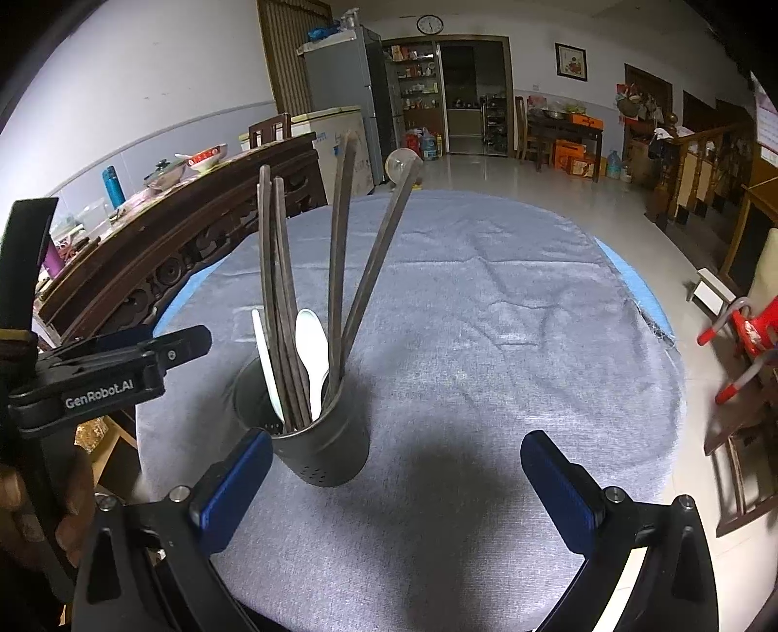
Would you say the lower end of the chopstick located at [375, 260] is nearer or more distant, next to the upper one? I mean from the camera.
more distant

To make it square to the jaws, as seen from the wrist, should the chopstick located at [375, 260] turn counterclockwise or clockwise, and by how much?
turn it 21 degrees CCW

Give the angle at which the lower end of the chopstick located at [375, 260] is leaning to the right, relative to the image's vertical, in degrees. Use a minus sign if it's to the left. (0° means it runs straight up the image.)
-21

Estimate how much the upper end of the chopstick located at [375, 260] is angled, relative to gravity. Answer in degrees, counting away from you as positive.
18

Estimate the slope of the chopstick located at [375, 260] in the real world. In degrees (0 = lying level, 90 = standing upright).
55 degrees

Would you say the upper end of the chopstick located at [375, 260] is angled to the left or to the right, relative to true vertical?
right

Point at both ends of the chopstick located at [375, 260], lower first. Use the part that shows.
[338, 366] and [416, 158]

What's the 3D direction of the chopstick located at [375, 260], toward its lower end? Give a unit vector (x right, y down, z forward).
[-0.35, 0.88, 0.31]

